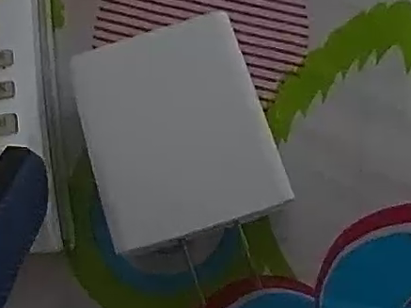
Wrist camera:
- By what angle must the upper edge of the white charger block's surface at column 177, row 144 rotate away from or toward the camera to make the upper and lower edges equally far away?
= turn it 12 deg toward the camera
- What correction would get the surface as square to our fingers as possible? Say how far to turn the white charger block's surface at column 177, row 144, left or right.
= turn it 2 deg right
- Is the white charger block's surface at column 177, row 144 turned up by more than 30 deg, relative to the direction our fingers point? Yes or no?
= yes
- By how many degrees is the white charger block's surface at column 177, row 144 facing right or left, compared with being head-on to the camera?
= 7 deg left
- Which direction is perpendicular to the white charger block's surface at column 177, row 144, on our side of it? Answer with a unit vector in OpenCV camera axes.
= (-0.07, -0.20, -0.98)
